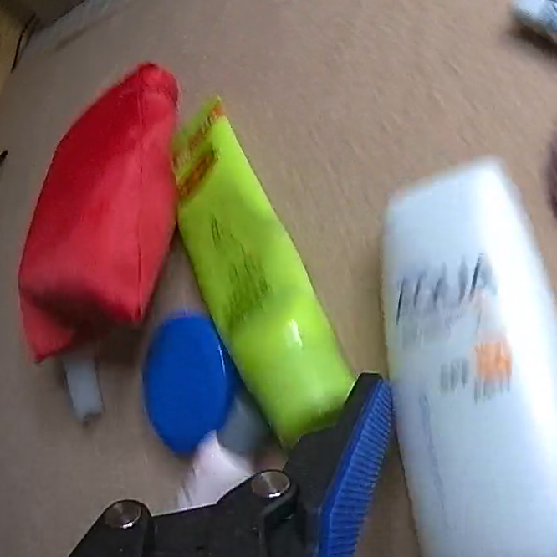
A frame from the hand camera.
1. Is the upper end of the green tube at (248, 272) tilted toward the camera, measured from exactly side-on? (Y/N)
N
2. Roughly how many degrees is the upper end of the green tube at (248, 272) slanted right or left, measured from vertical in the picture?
left by 23°
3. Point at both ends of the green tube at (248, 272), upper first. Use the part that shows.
(188, 107) and (325, 430)
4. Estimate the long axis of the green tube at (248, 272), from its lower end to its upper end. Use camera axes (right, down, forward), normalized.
[-0.34, -0.69, 0.64]
